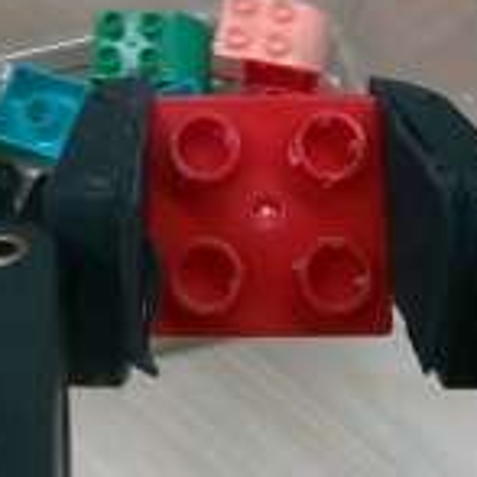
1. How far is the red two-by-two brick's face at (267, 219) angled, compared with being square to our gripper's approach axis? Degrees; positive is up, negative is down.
27
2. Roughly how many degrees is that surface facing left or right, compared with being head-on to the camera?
5° right
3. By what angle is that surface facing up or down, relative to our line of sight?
0°
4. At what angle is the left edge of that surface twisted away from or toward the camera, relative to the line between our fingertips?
1° away from the camera
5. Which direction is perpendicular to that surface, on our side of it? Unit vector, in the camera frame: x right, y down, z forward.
x=0.05, y=0.03, z=-1.00
